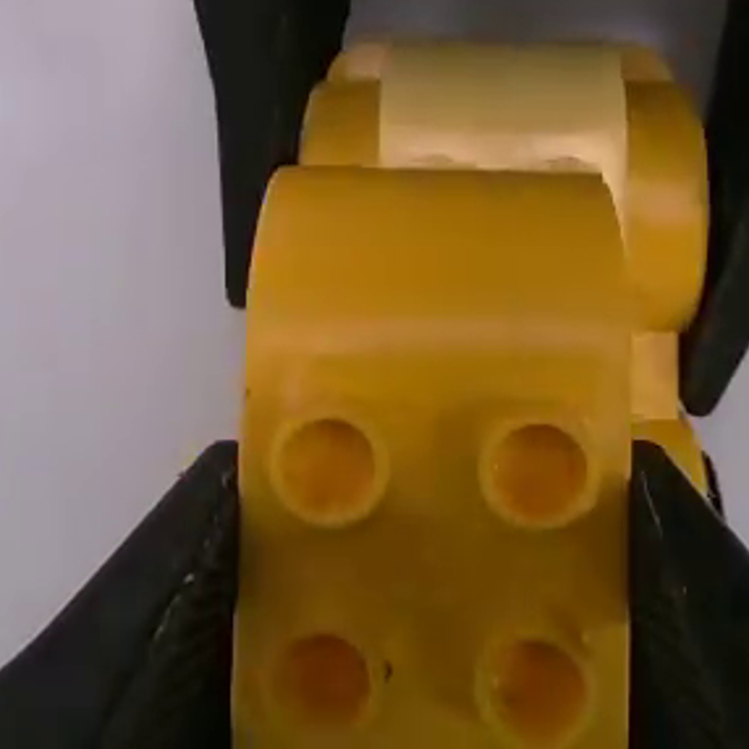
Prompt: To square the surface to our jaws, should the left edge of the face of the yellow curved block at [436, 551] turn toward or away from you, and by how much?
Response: 0 deg.

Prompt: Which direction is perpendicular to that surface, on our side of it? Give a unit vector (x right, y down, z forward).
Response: [-0.04, 0.06, -1.00]

